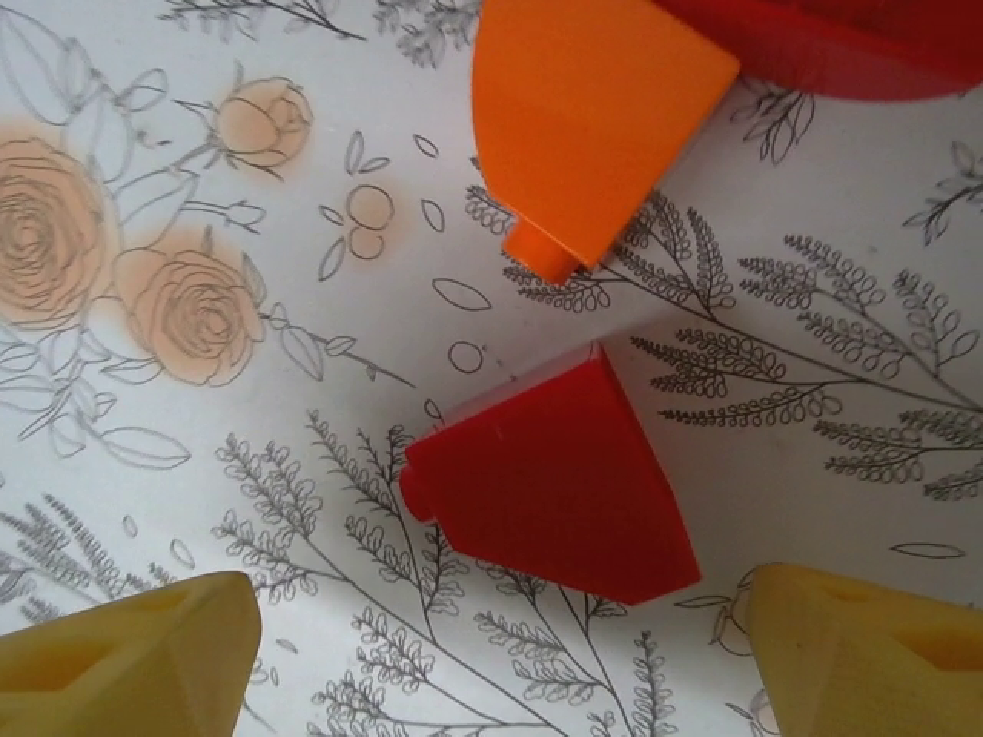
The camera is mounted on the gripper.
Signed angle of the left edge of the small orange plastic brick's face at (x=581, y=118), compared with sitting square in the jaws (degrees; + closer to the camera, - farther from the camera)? -12
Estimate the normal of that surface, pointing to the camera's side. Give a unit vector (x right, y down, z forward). [-0.21, 0.13, -0.97]
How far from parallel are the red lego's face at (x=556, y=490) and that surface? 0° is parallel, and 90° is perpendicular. 4 degrees
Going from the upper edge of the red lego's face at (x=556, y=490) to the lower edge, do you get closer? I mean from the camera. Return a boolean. false
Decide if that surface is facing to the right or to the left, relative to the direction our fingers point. left
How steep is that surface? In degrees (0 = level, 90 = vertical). 3 degrees
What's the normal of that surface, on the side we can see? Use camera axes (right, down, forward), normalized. [-0.15, 0.17, -0.97]
